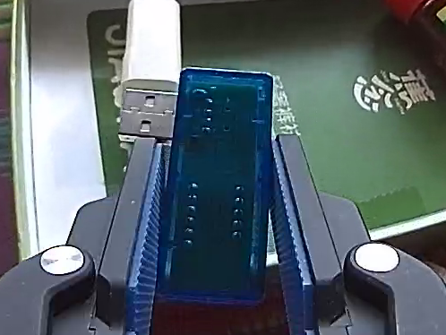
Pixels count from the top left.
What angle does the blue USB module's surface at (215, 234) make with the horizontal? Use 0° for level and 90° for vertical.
19°
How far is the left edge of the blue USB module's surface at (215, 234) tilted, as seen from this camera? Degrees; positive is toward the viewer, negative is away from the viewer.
6
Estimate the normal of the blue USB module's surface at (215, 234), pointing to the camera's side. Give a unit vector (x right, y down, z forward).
(0.11, -0.17, -0.98)
